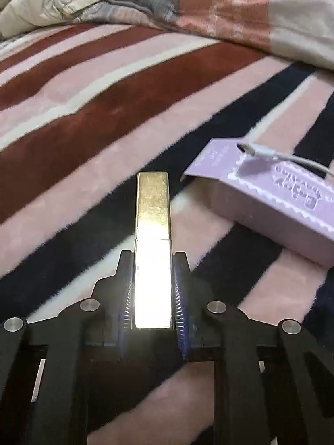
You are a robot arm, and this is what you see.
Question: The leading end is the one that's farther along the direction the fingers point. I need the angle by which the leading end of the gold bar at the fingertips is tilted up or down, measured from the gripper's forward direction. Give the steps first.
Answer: Ends: upper (151, 172); lower (154, 328)
Axis, lower to upper (right, down, forward): x=-0.05, y=-0.86, z=0.51
Fingers: x=-0.07, y=-0.36, z=0.93
Result: Up by 39°

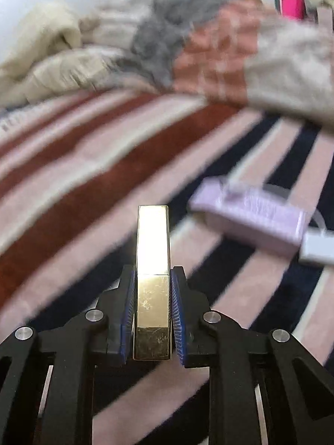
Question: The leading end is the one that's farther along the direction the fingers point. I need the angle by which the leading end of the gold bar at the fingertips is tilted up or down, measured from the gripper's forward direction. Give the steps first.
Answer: Ends: upper (154, 205); lower (153, 360)
Axis, lower to upper (right, down, forward): x=-0.02, y=-0.92, z=0.39
Fingers: x=-0.08, y=-0.29, z=0.95
Result: Up by 50°

